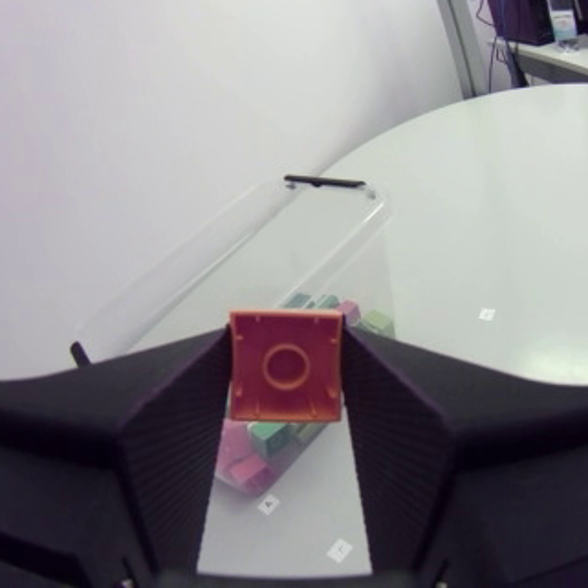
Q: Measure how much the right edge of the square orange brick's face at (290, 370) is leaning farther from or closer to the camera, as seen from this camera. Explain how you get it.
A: Normal (right, down, forward): [0.01, 0.06, -1.00]
Result: 0°
